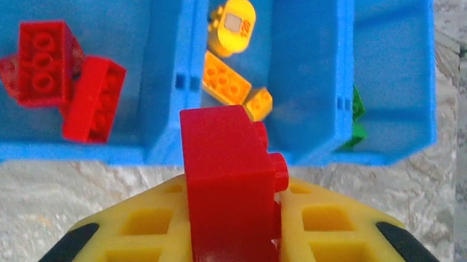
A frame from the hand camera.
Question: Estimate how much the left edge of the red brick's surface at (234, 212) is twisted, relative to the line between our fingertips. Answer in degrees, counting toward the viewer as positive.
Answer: 11

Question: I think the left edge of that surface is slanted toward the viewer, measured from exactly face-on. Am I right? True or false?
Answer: true

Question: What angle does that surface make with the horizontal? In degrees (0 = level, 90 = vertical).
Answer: 25 degrees

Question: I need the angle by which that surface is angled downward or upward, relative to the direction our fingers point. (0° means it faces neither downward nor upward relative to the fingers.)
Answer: 10 degrees up

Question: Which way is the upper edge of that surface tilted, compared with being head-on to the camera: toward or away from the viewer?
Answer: toward

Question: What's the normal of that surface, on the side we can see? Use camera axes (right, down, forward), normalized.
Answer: x=0.19, y=0.41, z=-0.89

